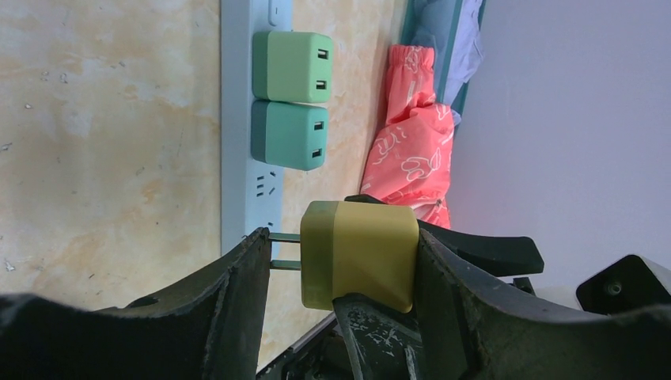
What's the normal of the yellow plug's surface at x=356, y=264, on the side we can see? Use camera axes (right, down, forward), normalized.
(-0.09, 0.23, -0.97)
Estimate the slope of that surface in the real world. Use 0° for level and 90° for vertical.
67°
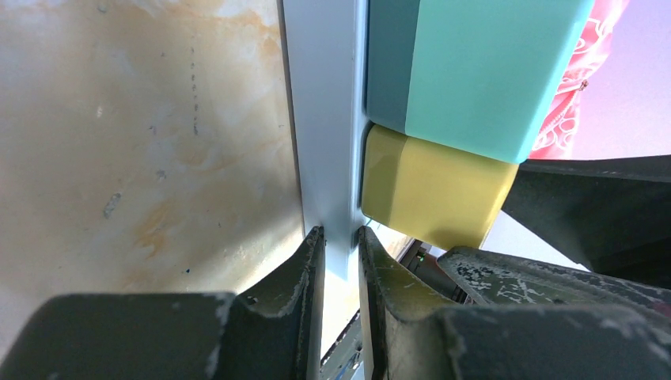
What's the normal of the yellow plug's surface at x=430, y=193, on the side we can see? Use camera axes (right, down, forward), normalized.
(-0.49, 0.58, -0.65)
